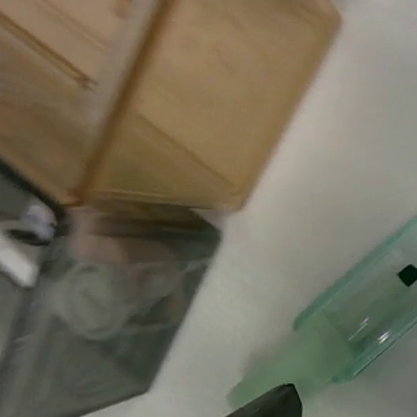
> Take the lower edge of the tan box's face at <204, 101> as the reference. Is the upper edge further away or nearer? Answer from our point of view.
nearer
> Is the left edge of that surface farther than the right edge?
no
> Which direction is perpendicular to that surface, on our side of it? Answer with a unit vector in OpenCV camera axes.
x=0.68, y=0.51, z=-0.52
